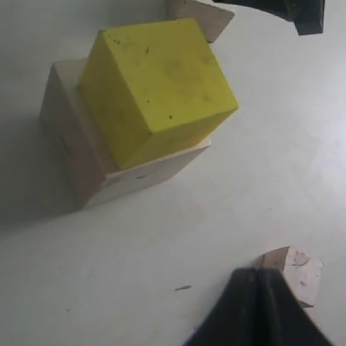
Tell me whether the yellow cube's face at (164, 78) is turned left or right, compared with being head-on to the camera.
right
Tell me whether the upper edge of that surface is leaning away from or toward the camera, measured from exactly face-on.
away from the camera
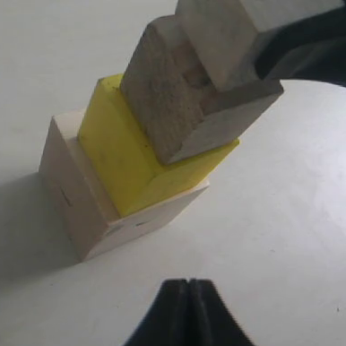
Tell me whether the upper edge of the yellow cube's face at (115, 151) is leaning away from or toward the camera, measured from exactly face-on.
toward the camera
